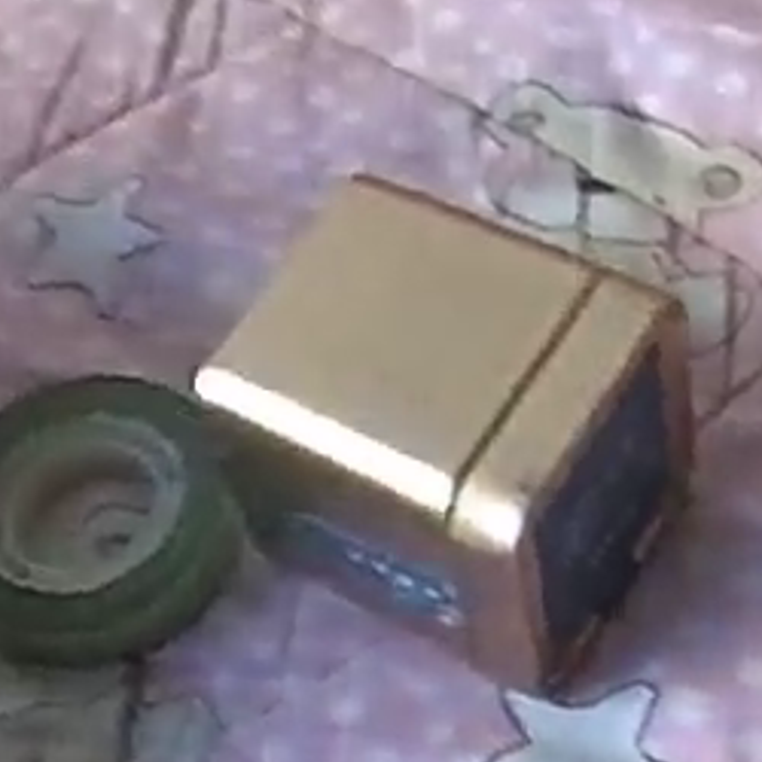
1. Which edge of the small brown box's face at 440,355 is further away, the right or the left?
left
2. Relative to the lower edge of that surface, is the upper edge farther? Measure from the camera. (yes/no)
yes
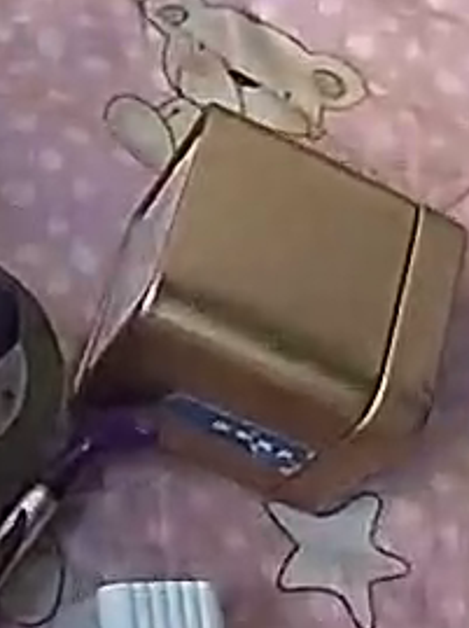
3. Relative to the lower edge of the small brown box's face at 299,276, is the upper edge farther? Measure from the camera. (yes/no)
yes
